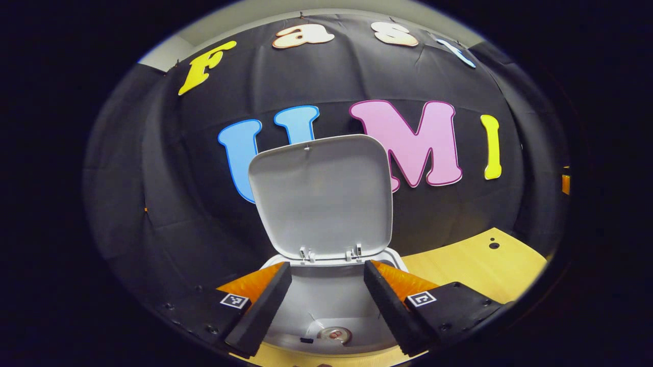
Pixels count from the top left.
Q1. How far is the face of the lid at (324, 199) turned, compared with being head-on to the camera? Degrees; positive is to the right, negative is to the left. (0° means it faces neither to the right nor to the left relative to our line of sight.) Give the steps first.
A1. Normal (right, down, forward): (-0.09, 0.23, -0.97)
Result: -6

